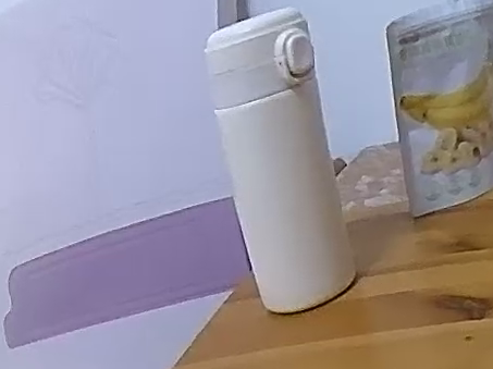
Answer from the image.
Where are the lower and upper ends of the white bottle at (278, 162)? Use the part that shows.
(321, 306) and (246, 17)
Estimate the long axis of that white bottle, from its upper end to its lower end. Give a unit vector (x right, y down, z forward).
x=0.33, y=0.91, z=0.26
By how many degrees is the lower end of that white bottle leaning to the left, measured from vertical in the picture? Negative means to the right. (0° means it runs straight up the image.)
-15
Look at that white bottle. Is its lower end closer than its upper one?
no
